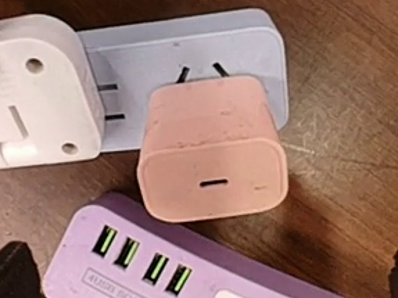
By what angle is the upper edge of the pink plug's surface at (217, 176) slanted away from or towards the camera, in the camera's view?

Towards the camera by 35°.

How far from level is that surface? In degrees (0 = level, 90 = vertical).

29°.

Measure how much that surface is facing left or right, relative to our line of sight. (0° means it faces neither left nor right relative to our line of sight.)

Right by 2°.

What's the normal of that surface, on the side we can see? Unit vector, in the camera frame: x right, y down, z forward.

x=-0.01, y=0.53, z=-0.85

